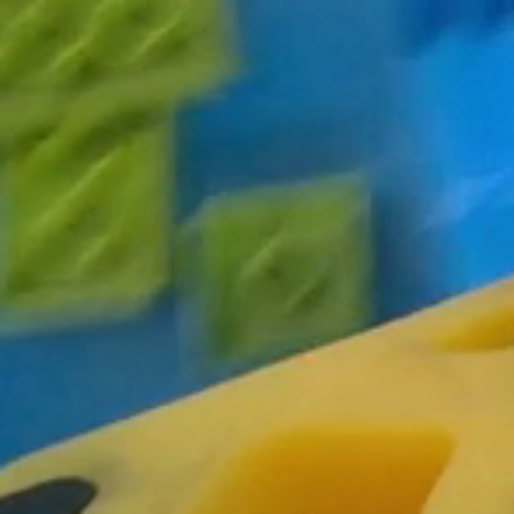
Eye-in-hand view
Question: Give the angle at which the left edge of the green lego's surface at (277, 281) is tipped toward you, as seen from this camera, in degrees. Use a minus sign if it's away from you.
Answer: -9

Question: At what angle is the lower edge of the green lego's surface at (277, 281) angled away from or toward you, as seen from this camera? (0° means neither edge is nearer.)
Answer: away by 5°

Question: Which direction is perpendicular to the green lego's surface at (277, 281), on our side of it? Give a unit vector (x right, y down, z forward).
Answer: [-0.18, 0.07, -0.98]

